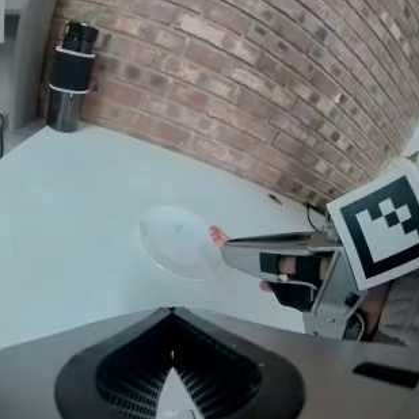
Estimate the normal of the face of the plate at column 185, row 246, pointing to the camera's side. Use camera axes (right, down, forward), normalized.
(0.50, -0.71, -0.50)
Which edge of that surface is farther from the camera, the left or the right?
the right edge
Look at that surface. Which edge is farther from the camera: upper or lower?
the upper edge
